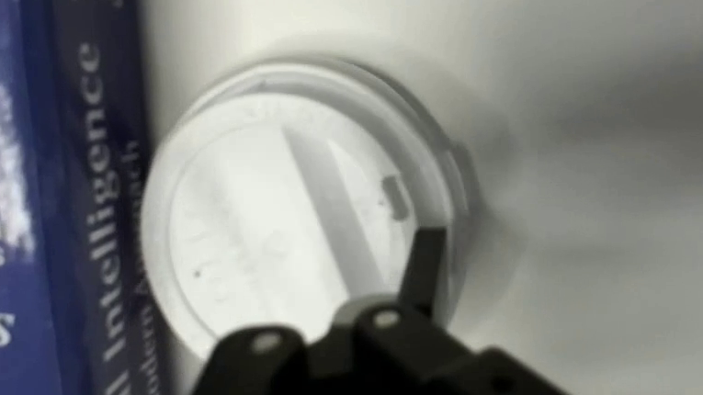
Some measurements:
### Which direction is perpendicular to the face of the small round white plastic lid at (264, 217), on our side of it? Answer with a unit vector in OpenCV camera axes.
[-0.28, 0.17, -0.94]

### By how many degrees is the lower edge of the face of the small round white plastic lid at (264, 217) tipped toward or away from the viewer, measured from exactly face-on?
away by 12 degrees

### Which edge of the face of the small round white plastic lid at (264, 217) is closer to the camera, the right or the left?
right

